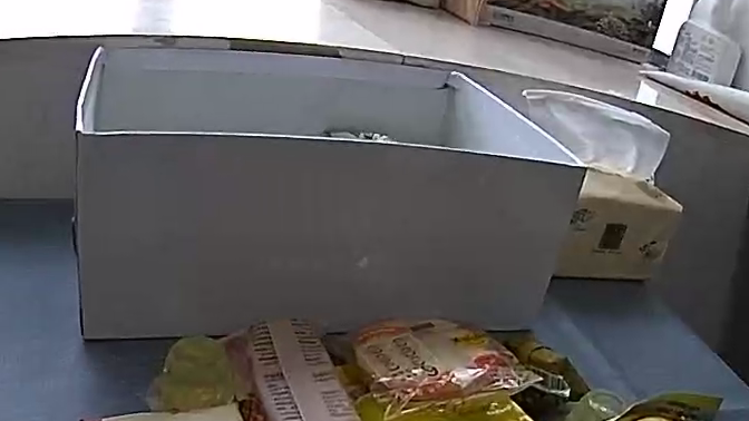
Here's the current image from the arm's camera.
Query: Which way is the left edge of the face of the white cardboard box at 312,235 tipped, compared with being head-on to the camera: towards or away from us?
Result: towards
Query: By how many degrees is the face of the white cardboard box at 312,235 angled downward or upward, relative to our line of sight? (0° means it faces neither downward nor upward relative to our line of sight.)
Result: 28 degrees down
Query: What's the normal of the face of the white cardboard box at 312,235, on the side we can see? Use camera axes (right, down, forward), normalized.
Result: x=0.30, y=0.43, z=-0.85
